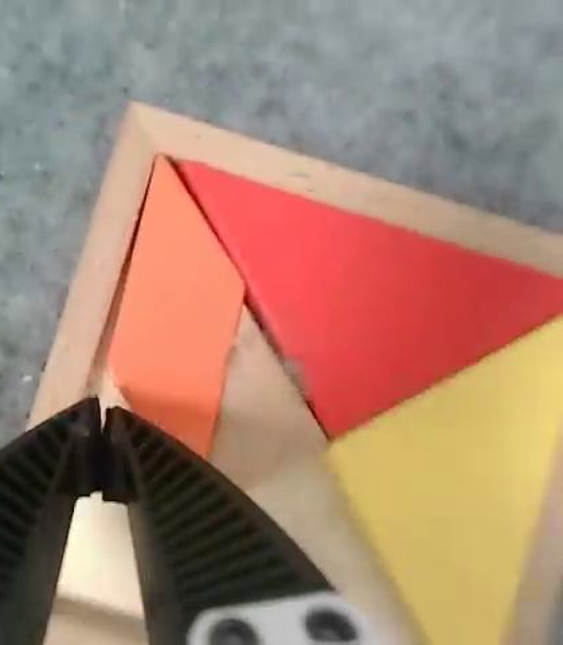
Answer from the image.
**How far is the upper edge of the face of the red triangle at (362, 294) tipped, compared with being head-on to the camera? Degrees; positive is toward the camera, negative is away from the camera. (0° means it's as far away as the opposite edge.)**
-8

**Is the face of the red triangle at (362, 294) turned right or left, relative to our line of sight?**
right

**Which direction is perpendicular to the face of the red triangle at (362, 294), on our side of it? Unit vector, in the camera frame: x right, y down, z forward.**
[0.26, -0.09, -0.96]

